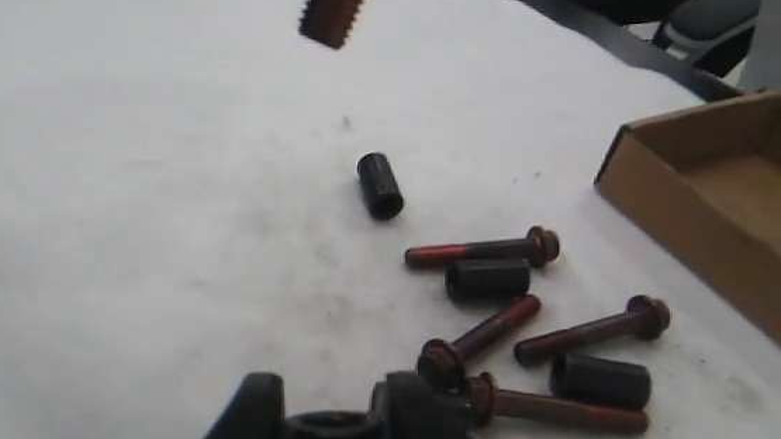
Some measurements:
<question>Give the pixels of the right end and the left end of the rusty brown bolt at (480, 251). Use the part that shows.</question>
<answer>(559, 244) and (404, 258)</answer>
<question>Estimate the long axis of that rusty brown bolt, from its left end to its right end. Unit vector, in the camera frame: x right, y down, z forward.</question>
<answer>x=0.95, y=-0.07, z=0.31</answer>
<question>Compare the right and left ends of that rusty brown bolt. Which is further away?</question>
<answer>Right.</answer>
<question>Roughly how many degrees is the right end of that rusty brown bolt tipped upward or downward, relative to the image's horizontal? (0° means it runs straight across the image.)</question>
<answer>Up by 5°.</answer>
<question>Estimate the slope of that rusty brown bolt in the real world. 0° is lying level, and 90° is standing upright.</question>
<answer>4°.</answer>
